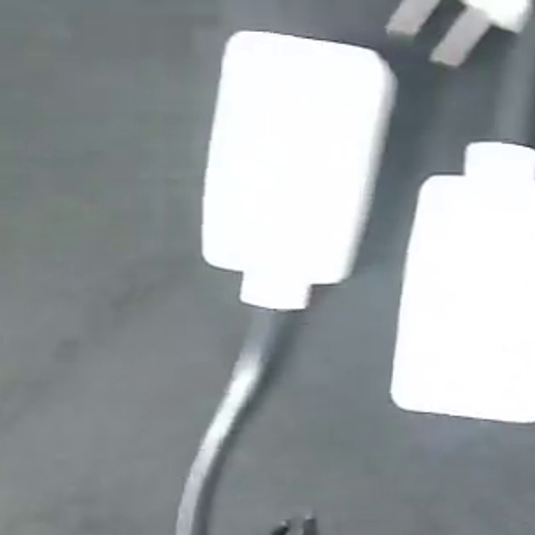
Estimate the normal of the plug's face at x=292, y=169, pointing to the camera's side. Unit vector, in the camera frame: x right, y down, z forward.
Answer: [-0.30, 0.11, -0.95]
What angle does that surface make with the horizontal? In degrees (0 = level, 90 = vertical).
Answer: 3°
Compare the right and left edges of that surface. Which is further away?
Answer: left
